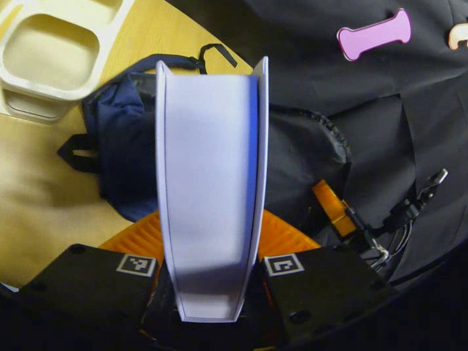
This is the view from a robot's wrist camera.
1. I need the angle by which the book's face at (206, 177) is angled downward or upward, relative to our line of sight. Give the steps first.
Normal (right, down, forward): (0.17, 0.27, -0.95)
Result: Down by 17°
